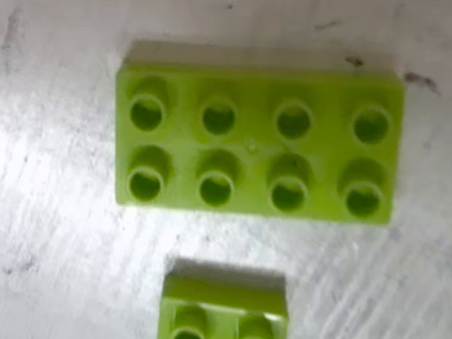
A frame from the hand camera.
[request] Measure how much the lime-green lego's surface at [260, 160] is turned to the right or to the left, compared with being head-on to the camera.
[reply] To the right by 4°.
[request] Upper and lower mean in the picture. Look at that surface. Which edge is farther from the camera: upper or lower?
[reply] The lower edge.
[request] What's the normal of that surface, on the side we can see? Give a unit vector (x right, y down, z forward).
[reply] x=0.02, y=0.38, z=-0.93
